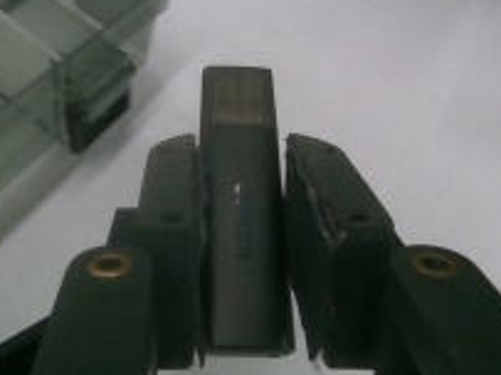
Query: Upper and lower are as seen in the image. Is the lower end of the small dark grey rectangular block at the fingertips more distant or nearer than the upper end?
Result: Nearer
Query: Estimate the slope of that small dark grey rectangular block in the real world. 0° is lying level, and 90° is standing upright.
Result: 10°
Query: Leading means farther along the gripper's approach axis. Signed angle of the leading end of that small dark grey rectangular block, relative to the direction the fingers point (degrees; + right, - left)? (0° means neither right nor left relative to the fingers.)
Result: 2
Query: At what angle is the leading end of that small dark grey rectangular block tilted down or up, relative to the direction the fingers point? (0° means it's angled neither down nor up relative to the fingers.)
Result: 31° up
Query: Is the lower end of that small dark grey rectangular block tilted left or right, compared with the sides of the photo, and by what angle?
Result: 3° right
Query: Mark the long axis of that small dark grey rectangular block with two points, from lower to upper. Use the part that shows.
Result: (252, 356) and (238, 65)
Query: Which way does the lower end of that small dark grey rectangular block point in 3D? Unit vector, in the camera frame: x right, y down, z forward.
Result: x=0.04, y=0.79, z=-0.61
